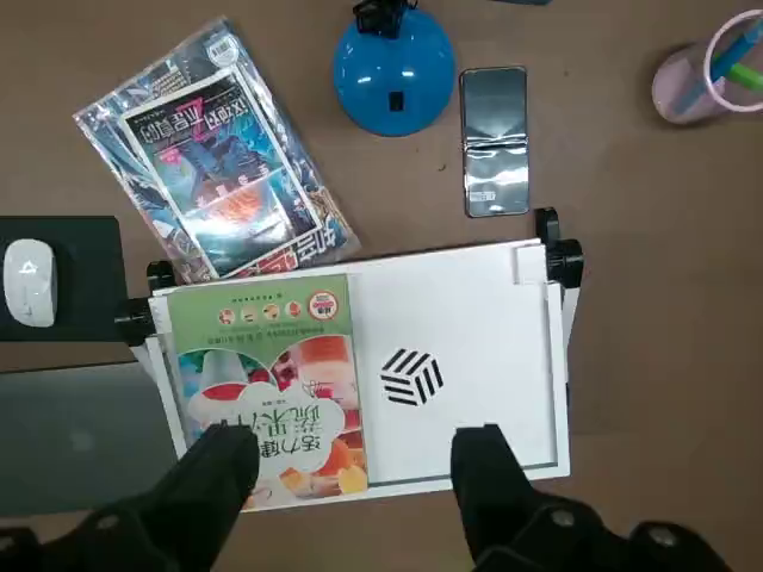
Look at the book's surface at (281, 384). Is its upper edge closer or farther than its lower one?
Closer
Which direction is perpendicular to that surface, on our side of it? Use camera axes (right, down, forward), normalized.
x=0.00, y=0.21, z=-0.98
